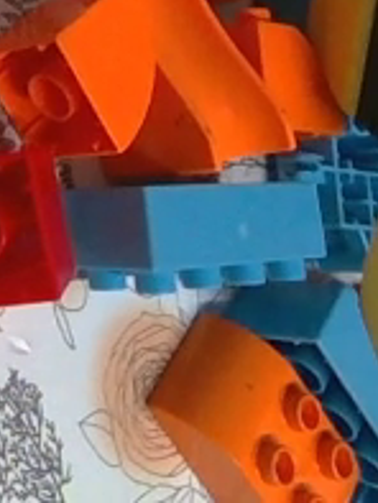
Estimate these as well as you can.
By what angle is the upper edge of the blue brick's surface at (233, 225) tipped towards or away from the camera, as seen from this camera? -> 0 degrees
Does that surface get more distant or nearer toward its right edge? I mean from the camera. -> More distant
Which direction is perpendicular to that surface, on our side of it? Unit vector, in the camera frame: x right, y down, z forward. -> x=0.74, y=0.02, z=-0.68
